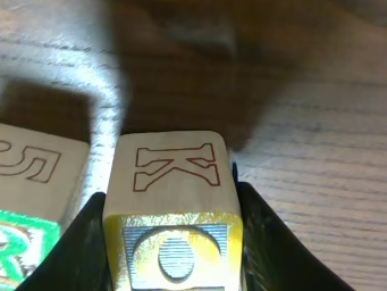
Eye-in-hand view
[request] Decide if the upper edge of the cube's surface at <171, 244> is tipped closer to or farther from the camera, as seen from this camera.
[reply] closer to the camera
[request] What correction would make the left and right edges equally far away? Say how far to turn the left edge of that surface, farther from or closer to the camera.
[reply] turn it farther from the camera by 1°
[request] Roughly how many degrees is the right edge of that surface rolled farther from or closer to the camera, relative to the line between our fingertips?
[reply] 0°
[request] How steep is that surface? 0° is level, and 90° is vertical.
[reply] 9°
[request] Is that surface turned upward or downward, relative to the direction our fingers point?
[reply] upward
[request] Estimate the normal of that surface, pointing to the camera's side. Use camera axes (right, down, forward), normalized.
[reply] x=0.06, y=0.43, z=-0.90
